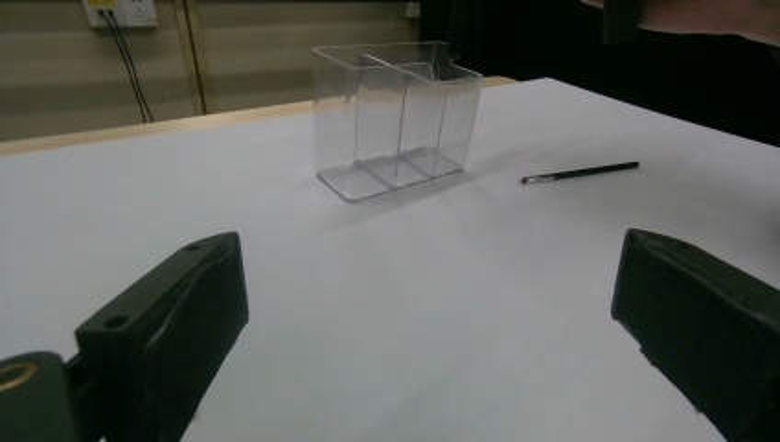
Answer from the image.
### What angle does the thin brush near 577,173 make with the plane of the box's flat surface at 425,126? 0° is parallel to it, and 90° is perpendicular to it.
13°

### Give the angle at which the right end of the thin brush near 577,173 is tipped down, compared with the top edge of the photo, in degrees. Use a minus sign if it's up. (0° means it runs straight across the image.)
-9

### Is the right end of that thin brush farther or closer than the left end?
Farther

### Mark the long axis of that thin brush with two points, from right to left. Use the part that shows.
639,164 and 521,181

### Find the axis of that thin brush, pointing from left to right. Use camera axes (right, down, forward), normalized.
(0.93, -0.16, 0.34)

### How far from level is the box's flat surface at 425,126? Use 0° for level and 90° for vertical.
90°

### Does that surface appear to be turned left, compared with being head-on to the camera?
No

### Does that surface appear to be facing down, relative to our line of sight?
Yes

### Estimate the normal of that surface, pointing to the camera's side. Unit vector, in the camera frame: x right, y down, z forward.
(0.57, 0.50, -0.65)

